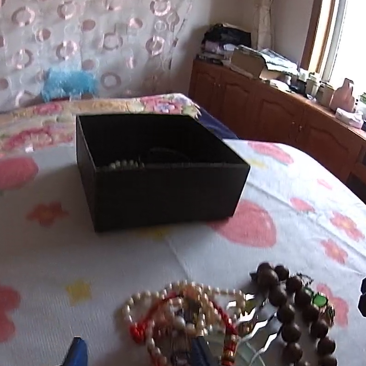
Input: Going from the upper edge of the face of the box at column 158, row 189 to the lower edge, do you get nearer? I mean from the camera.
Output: no
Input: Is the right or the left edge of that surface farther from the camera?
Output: right
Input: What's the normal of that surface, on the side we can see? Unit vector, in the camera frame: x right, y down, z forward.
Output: (0.39, 0.53, -0.76)
